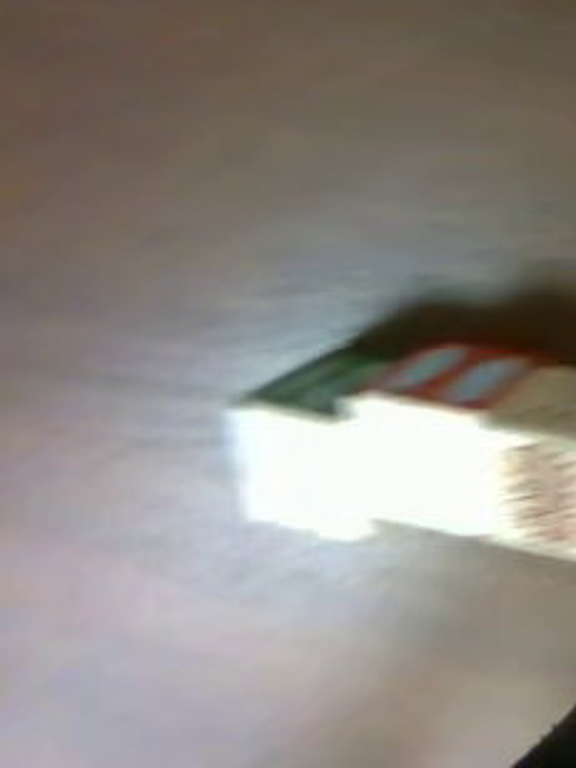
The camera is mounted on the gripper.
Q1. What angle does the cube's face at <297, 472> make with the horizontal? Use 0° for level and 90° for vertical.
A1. 1 degree

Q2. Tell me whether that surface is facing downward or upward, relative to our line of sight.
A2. Downward

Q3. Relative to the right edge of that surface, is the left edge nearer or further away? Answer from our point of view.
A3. Further away

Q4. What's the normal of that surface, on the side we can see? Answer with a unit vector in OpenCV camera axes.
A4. [-0.66, 0.41, -0.63]

